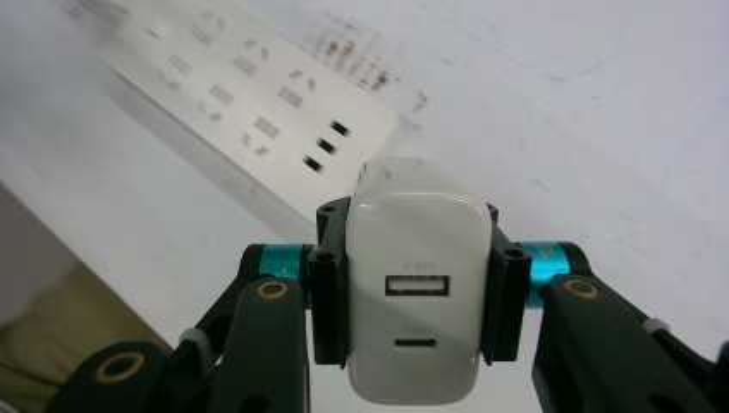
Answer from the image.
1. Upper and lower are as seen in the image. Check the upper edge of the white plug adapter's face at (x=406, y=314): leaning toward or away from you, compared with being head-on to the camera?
toward me
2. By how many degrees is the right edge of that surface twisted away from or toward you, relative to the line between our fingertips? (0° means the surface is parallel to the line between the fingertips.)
toward me by 1°
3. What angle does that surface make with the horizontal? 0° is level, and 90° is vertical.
25°
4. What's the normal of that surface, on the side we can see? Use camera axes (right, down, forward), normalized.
[-0.01, 0.26, -0.97]
